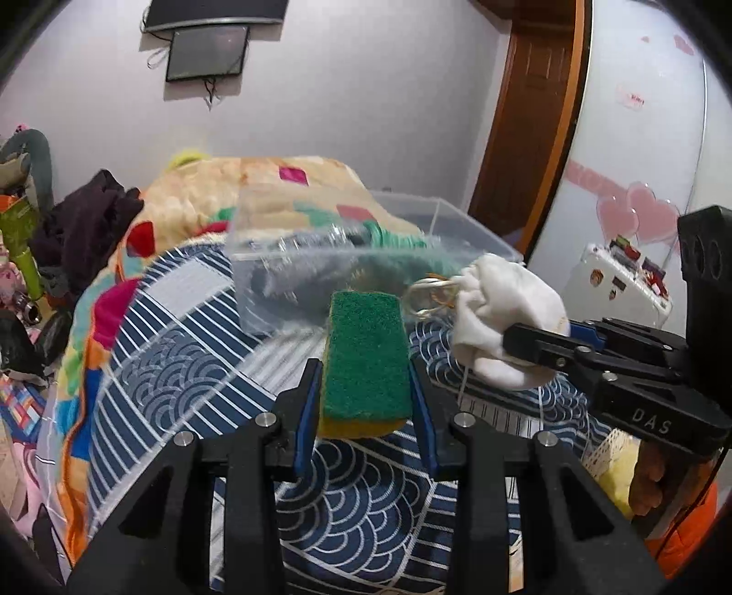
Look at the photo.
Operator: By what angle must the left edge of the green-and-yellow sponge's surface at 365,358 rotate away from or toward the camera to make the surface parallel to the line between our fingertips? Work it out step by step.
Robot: Normal (right, down, forward): (0.15, -0.67, -0.73)
Line between the fingertips: (1.00, 0.01, 0.01)
Result: Turn it 8° away from the camera.
